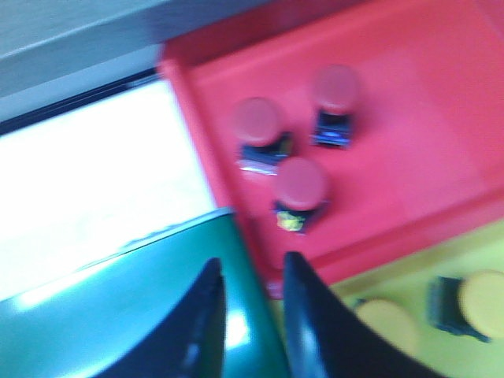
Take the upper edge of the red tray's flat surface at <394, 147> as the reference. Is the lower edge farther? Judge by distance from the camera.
no

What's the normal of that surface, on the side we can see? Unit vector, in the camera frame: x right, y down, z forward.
x=-0.08, y=-0.30, z=-0.95

